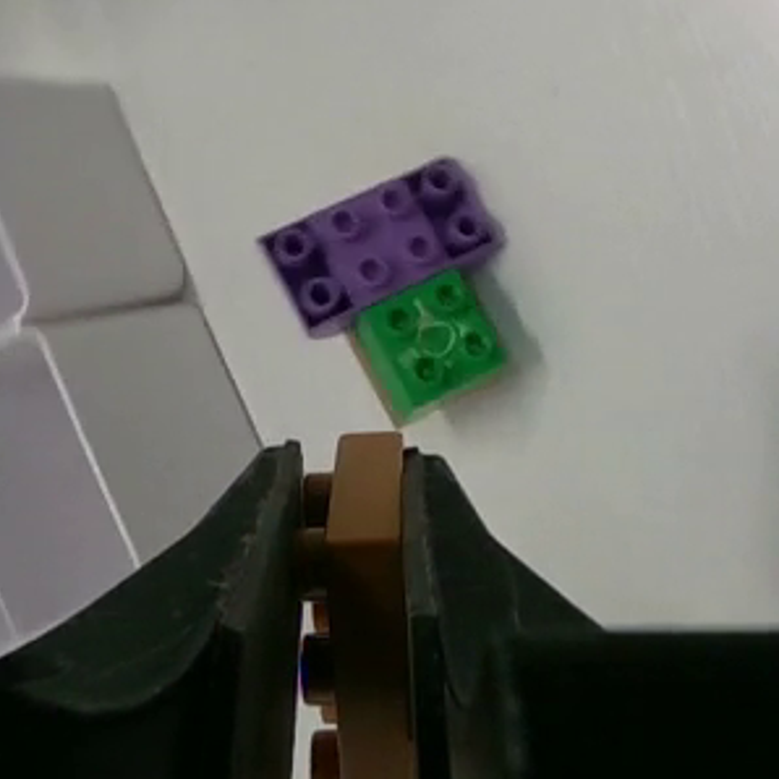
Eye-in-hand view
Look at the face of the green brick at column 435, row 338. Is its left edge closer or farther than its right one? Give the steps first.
Normal (right, down, forward): x=0.14, y=-0.21, z=-0.97
Result: closer
